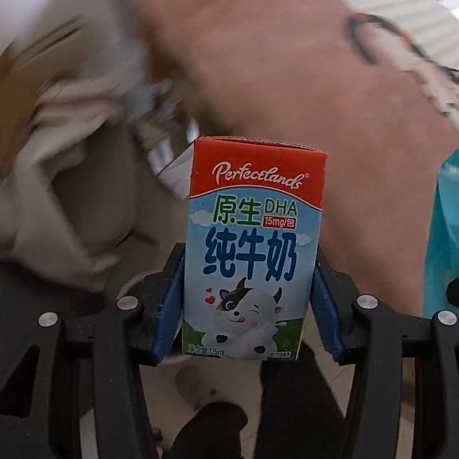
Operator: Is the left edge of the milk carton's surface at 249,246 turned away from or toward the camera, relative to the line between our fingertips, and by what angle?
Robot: 2° toward
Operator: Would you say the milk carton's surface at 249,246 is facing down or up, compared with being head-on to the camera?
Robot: down
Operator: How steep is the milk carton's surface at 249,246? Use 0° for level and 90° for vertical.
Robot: 19°
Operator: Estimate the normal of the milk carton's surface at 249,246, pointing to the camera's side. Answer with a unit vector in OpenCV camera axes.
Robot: x=-0.01, y=0.19, z=-0.98
